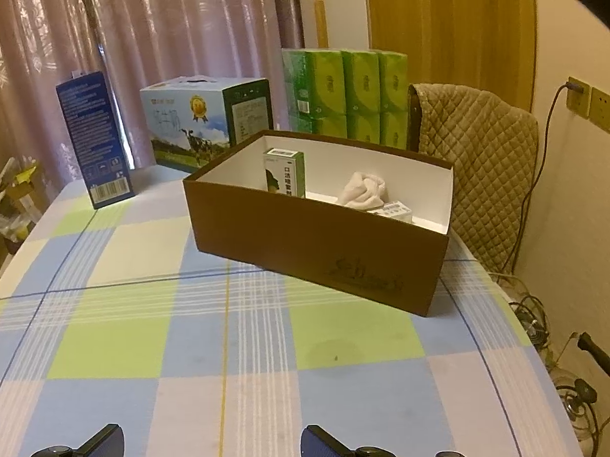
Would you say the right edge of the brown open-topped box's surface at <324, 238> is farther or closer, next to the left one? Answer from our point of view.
closer
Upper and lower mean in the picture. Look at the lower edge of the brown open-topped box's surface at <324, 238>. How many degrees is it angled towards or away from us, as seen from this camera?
away from us by 32°
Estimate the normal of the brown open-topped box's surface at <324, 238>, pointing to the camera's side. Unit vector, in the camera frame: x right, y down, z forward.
x=-0.38, y=0.49, z=-0.79
